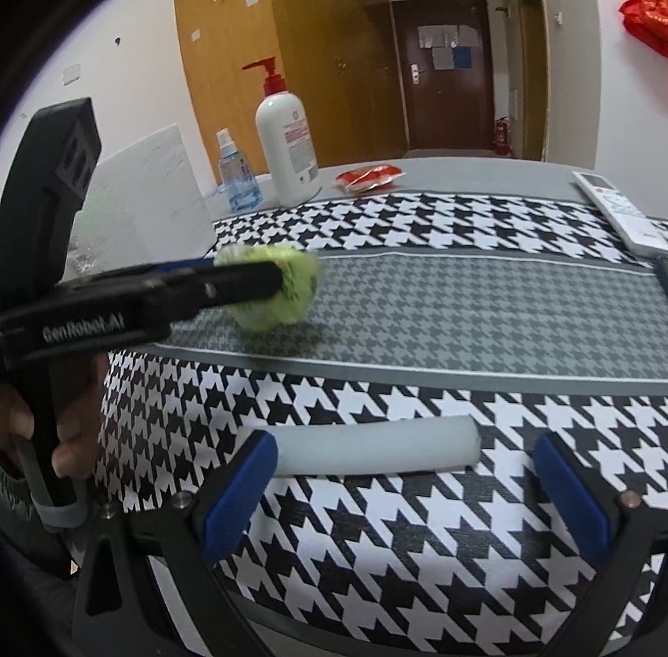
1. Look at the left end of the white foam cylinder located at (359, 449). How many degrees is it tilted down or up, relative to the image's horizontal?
Down by 2 degrees
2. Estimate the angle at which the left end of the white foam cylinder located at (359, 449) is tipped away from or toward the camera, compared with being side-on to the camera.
Away by 17 degrees
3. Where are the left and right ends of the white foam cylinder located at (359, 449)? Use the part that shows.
(239, 449) and (480, 439)
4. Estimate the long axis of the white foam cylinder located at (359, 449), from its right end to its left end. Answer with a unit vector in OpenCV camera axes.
x=-0.95, y=0.11, z=0.30
